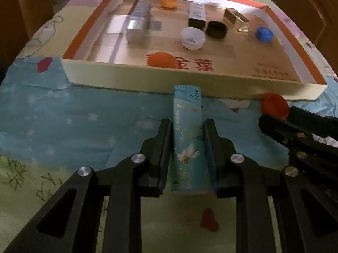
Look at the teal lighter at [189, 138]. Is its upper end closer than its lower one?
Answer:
no
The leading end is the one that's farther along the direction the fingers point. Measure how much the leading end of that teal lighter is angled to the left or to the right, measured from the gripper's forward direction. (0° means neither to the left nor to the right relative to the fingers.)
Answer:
2° left
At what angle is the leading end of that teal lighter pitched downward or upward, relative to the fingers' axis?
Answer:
32° up
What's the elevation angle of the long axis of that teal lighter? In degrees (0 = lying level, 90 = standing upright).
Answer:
1°
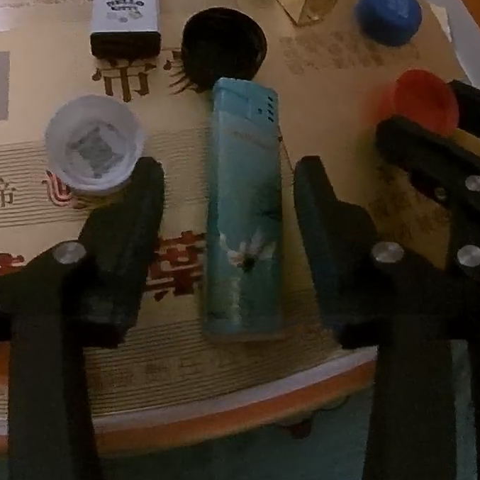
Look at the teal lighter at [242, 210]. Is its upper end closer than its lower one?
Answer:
no
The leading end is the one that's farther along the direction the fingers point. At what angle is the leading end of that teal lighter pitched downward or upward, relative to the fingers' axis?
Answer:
40° up
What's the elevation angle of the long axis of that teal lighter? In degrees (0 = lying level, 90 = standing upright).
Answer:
4°
